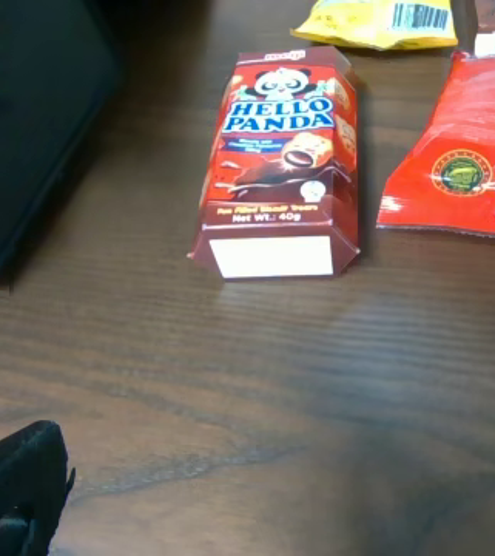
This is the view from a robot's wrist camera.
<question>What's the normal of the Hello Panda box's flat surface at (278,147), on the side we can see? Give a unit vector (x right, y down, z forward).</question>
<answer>[-0.20, -0.58, -0.79]</answer>
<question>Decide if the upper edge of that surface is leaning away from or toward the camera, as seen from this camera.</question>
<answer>away from the camera</answer>
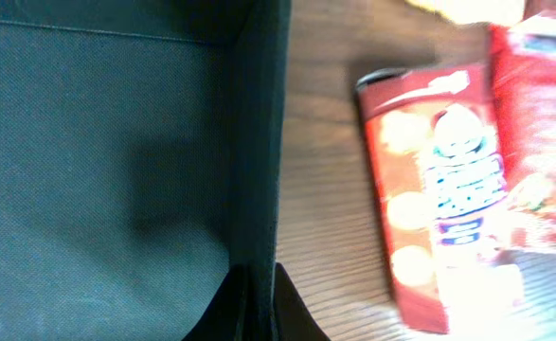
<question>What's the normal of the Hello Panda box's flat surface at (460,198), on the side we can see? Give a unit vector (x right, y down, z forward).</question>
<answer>[0.36, -0.04, -0.93]</answer>
